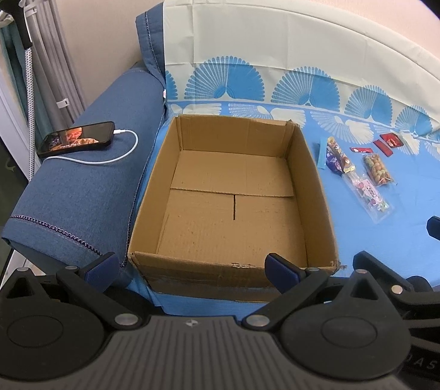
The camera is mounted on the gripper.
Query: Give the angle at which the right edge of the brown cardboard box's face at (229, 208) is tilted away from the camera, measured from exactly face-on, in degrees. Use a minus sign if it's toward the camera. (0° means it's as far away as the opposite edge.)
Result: 5
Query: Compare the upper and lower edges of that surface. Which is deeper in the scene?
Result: upper
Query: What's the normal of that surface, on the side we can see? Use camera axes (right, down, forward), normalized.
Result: (0.03, -0.64, -0.76)
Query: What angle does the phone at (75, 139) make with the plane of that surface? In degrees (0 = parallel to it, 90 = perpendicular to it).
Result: 4 degrees
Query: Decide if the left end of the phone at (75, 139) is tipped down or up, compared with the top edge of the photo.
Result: down
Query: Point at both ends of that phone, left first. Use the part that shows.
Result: (36, 149) and (115, 132)
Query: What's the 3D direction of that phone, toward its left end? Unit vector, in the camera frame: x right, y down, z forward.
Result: (-0.96, 0.13, -0.25)
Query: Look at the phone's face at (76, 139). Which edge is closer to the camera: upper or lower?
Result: lower
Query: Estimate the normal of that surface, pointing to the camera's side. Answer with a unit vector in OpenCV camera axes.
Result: (0.11, -0.64, -0.76)
